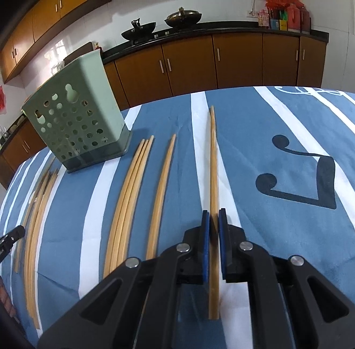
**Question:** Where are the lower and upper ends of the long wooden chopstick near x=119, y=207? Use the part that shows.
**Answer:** x=105, y=278 and x=143, y=139

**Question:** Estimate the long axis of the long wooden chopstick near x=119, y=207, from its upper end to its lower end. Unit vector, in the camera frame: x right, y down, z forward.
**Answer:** (-0.11, 0.76, -0.64)

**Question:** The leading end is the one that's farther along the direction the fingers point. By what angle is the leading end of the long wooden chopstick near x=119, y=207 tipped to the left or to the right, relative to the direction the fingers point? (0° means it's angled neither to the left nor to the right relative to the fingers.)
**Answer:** 3 degrees left

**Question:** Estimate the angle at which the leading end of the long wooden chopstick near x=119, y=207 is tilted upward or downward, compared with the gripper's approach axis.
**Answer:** 35 degrees up

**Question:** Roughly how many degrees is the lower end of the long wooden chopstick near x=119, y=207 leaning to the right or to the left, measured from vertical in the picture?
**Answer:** 15 degrees left

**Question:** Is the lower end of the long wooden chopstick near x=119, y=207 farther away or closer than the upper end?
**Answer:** closer

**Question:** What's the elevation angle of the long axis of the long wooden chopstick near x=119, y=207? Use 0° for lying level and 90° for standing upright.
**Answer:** 0 degrees

